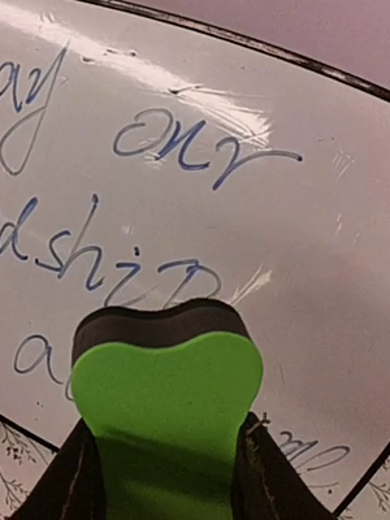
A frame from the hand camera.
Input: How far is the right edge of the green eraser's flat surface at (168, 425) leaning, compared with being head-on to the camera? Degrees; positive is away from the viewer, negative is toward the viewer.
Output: 5
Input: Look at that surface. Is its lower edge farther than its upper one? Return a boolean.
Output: true
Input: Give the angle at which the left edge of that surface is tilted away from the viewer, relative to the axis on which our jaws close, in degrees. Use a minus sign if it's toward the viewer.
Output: -3
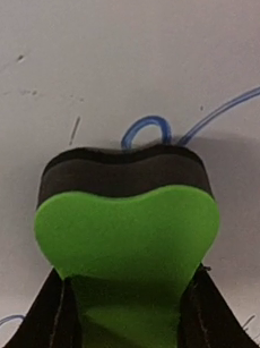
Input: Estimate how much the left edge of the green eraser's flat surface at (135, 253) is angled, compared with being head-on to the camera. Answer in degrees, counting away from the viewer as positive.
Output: -4
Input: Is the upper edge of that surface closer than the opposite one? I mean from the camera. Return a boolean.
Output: true
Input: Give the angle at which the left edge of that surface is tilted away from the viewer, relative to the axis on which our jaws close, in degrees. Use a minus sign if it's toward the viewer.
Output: -1
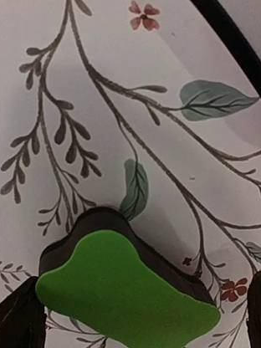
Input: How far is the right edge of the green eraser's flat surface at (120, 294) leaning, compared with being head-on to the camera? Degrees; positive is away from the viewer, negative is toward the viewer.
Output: 5
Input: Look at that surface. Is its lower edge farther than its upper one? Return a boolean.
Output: true
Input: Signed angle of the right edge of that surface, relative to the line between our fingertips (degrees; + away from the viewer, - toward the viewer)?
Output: 7
